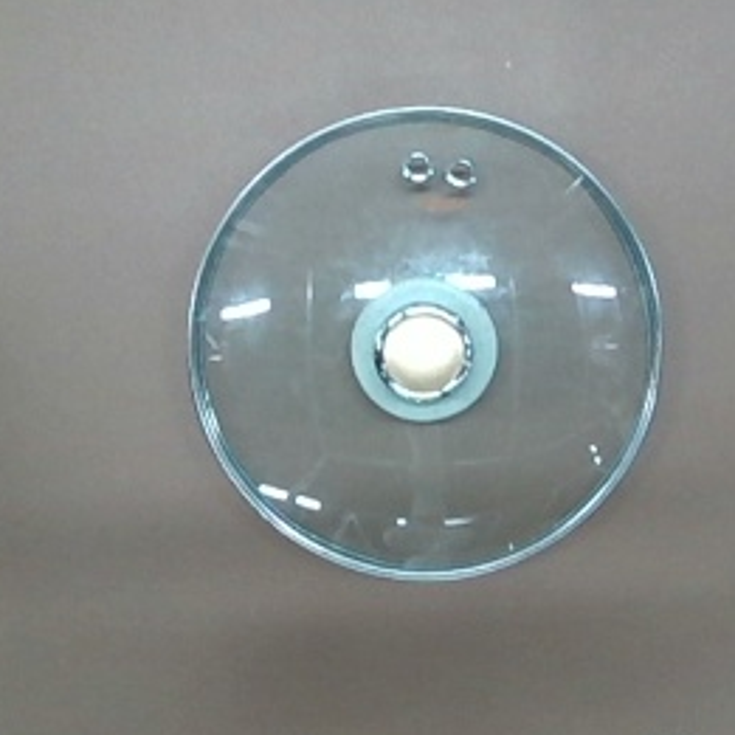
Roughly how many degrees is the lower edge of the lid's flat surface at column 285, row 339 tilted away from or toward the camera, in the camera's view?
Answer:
Away from the camera by 4 deg.
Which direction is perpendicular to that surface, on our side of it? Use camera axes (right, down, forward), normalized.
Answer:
[-0.04, 0.09, -0.99]
